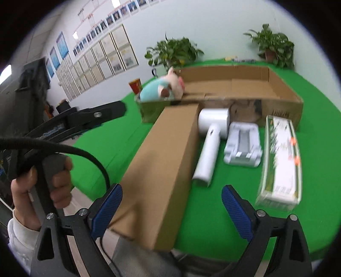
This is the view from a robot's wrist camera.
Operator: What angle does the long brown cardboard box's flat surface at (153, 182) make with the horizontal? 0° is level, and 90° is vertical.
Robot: 3 degrees.
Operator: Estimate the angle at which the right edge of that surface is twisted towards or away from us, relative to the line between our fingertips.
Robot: Towards by 13 degrees.
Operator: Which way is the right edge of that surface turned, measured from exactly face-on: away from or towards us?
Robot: Towards.
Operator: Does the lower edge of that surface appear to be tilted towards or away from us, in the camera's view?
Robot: Towards.
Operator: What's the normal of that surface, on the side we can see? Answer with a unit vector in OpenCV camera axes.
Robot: [-0.22, -0.74, -0.64]
